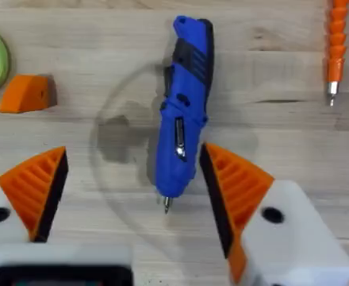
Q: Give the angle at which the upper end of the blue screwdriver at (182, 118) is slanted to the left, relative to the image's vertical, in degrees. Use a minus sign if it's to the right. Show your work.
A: Ends: upper (199, 17); lower (166, 213)
Result: -10
